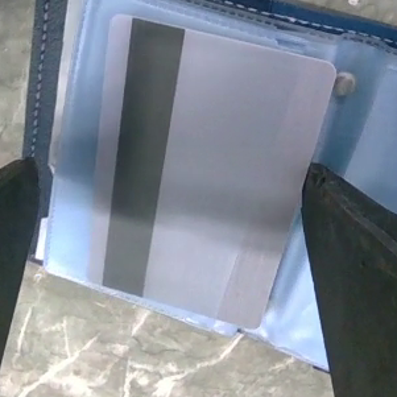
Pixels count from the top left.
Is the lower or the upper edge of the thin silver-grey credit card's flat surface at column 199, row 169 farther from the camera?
the lower edge

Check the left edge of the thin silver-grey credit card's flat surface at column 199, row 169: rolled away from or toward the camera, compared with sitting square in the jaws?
away from the camera

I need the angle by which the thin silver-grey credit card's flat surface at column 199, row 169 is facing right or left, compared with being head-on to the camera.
left by 13°

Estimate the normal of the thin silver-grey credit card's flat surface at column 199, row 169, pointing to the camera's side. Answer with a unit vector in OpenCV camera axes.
x=-0.20, y=0.51, z=-0.83

